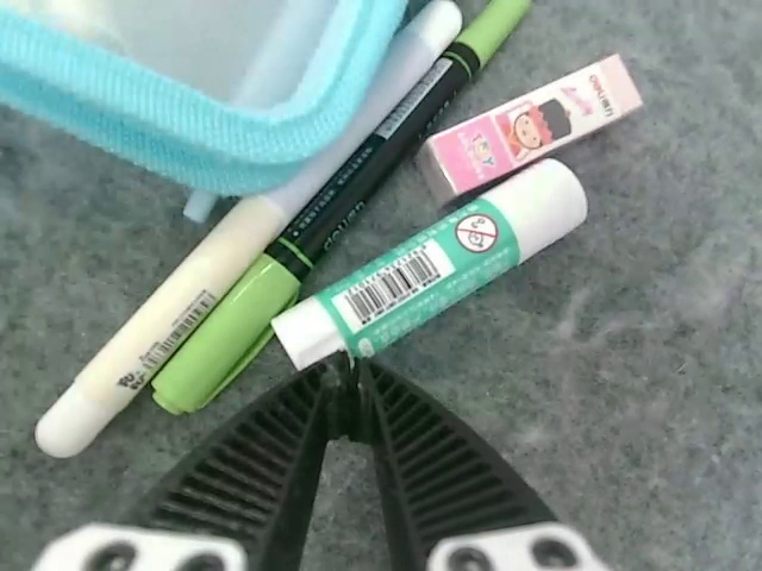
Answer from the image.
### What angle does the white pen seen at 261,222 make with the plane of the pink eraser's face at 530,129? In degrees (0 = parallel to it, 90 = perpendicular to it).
0°

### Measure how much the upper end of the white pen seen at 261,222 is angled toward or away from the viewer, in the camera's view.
Away by 7°

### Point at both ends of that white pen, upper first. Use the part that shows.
462,13 and 41,450

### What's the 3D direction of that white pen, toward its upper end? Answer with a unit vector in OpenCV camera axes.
(0.66, -0.74, 0.16)

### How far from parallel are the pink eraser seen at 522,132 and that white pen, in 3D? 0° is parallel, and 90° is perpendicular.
20°

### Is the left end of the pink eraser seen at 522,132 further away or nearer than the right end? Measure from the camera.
Nearer

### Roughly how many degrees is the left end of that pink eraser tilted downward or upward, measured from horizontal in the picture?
Down by 27°

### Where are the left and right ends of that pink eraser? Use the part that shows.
425,180 and 632,76

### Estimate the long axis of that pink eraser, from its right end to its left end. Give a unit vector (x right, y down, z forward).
(-0.86, 0.47, -0.19)

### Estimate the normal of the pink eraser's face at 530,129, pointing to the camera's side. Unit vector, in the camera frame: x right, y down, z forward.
(0.19, -0.05, -0.98)

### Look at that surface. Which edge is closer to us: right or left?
Left

